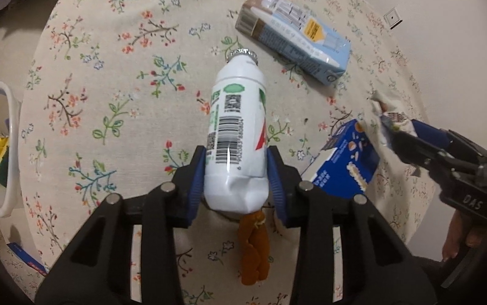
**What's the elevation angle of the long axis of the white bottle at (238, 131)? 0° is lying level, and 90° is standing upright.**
3 degrees

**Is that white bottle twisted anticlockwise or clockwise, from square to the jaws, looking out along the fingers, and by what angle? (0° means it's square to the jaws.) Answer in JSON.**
{"direction": "clockwise", "degrees": 1}

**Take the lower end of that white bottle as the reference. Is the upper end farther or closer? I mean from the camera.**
farther

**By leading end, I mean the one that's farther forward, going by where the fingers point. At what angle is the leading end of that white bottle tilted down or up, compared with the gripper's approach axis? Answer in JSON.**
{"direction": "up", "degrees": 50}

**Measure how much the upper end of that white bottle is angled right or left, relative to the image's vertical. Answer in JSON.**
{"direction": "right", "degrees": 1}

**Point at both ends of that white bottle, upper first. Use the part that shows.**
(239, 48) and (237, 213)

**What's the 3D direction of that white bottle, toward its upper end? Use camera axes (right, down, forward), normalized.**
x=0.00, y=-0.98, z=0.17

